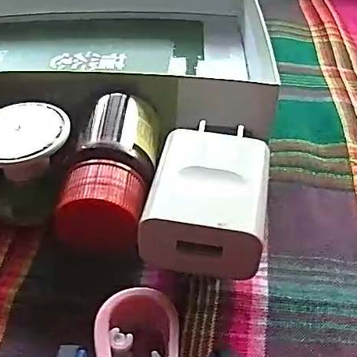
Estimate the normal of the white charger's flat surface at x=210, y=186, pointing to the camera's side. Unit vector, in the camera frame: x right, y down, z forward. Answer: (0.03, -0.72, -0.69)
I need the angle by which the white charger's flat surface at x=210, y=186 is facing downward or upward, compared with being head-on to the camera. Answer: 46 deg upward
